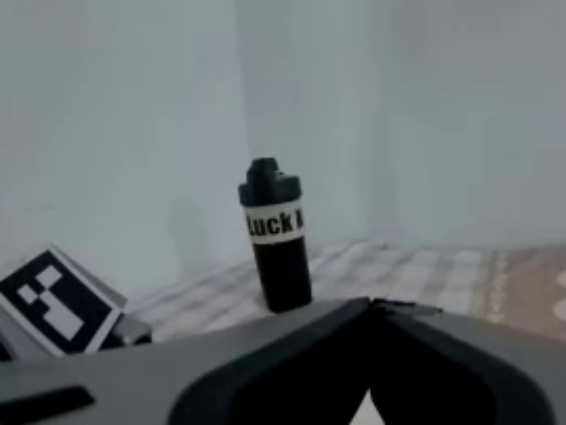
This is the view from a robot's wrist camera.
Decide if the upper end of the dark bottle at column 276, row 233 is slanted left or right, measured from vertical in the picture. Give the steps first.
Ends: upper column 264, row 158; lower column 292, row 310
Result: left
